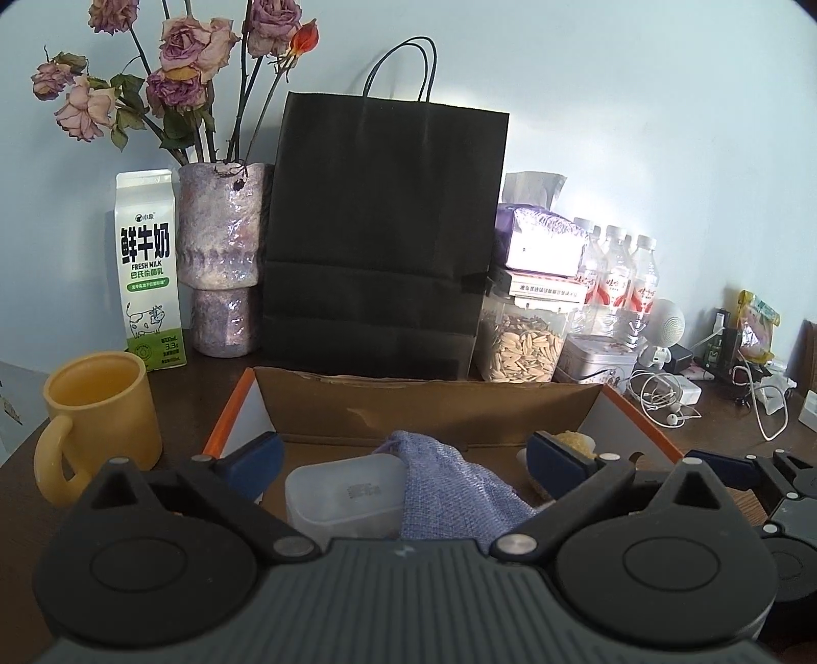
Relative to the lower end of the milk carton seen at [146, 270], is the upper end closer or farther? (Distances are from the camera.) closer
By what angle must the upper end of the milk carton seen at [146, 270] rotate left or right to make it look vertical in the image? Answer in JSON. {"turn": "right", "degrees": 3}
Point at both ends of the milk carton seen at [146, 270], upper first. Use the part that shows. [146, 170] and [158, 370]
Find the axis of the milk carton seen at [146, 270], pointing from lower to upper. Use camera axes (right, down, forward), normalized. x=0.09, y=-0.94, z=-0.32
